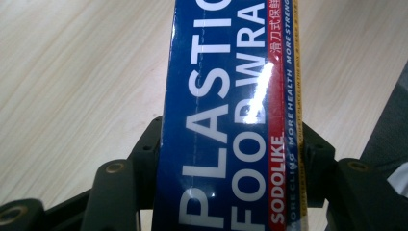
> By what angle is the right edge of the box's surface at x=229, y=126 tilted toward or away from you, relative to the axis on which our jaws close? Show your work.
Normal (right, down, forward): x=-0.12, y=-0.21, z=-0.97
Line between the fingertips: x=1.00, y=0.00, z=0.00
Result: Toward by 7°.
